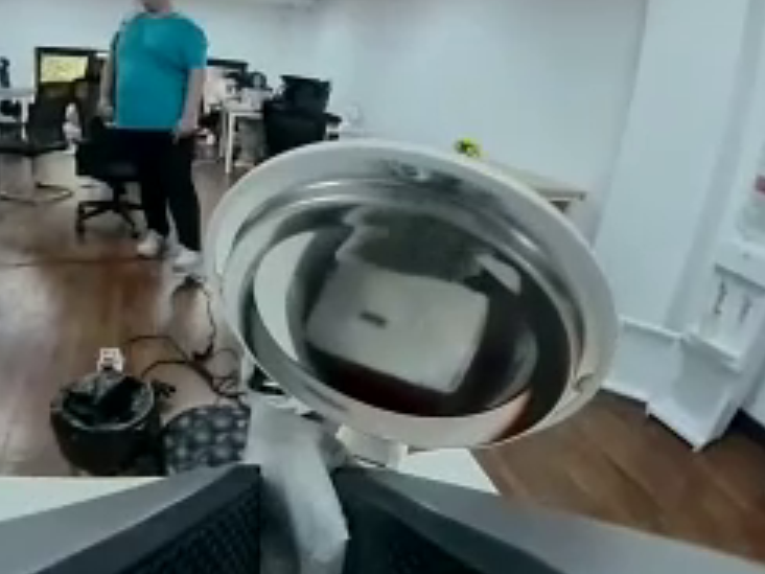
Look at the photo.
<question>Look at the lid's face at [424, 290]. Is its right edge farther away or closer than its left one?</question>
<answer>closer</answer>
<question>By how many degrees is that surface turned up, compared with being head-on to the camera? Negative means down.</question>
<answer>-40</answer>
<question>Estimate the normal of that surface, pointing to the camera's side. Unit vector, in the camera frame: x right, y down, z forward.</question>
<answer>(-0.29, 0.62, -0.73)</answer>
